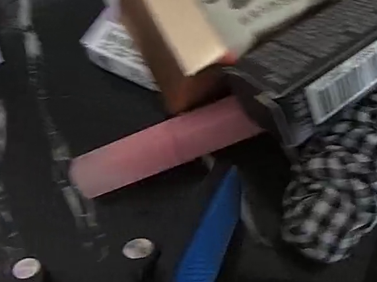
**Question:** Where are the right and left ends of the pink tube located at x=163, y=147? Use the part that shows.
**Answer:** x=255, y=111 and x=72, y=182

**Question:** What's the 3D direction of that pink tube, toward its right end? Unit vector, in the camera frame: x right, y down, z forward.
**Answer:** [0.93, -0.37, -0.08]

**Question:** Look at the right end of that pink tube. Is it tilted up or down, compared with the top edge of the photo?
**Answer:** Up.

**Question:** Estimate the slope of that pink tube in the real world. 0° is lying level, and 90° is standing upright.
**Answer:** 5 deg.

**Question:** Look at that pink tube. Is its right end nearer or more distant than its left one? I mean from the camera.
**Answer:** Nearer.

